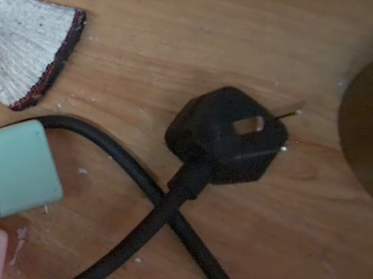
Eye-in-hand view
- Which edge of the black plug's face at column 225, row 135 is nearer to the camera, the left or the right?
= Left
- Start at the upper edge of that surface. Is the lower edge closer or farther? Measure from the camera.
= Closer
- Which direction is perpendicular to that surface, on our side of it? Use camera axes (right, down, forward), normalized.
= (0.58, -0.23, -0.78)
